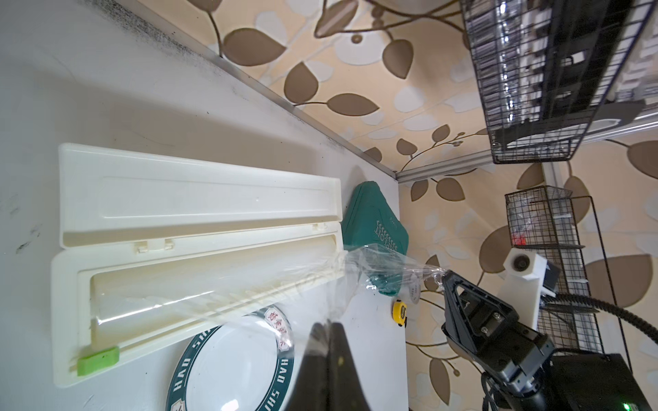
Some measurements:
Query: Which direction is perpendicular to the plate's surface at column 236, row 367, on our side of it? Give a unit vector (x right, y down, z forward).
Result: x=0.75, y=-0.13, z=-0.64
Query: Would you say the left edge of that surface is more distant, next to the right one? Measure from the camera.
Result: no
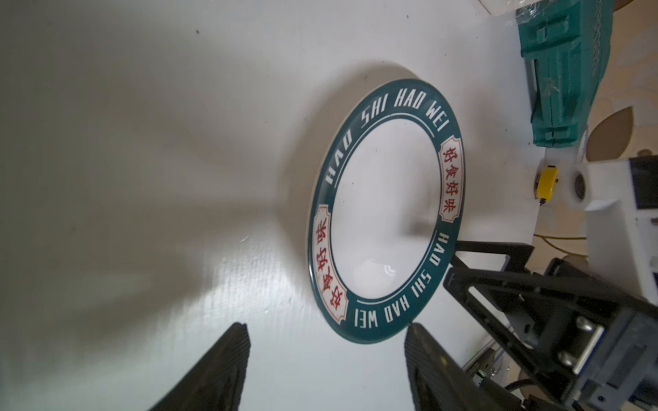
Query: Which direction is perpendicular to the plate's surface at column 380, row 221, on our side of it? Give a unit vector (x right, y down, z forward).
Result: x=0.61, y=0.19, z=-0.77
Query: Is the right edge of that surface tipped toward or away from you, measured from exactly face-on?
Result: away from me
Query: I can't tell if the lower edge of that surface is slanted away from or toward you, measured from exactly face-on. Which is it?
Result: away from me
